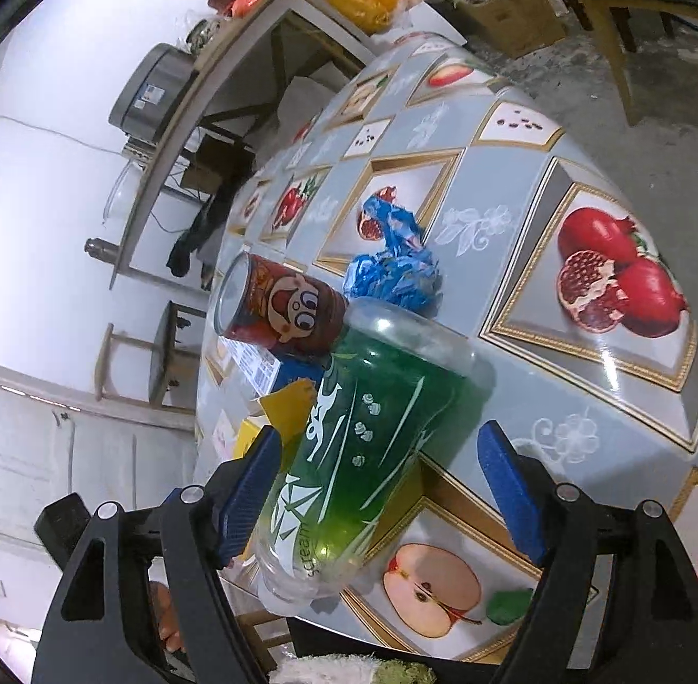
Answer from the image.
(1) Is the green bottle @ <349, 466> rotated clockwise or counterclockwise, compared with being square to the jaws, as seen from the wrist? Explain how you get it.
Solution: Ends: upper <428, 318>; lower <265, 608>
Axis, lower to upper (right, down, forward): [0.45, -0.89, -0.11]
Fingers: [0.08, -0.24, 0.97]
Result: Clockwise
